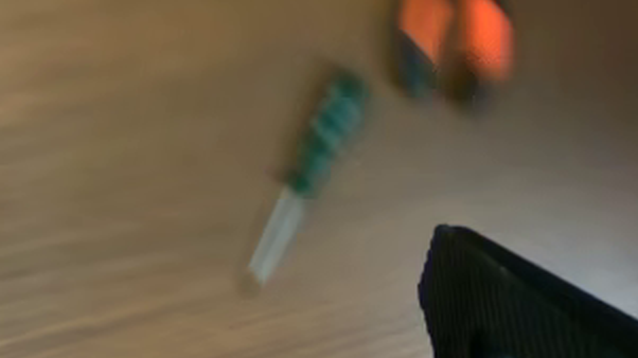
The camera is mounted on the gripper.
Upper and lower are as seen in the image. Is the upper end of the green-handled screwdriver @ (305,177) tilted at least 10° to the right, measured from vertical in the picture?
yes
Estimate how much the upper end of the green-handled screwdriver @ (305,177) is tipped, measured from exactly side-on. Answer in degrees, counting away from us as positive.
2
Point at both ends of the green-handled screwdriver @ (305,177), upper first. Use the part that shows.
(355,75) and (254,281)
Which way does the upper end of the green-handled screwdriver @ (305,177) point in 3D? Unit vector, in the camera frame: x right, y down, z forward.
x=0.45, y=-0.89, z=0.03
